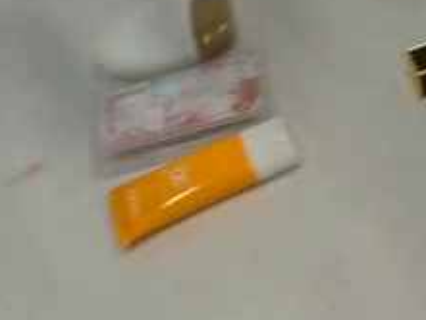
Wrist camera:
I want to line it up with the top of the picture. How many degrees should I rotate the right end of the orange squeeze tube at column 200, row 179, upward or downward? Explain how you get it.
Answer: Ends: right column 289, row 136; left column 109, row 223
Result: Turn it down by 26 degrees
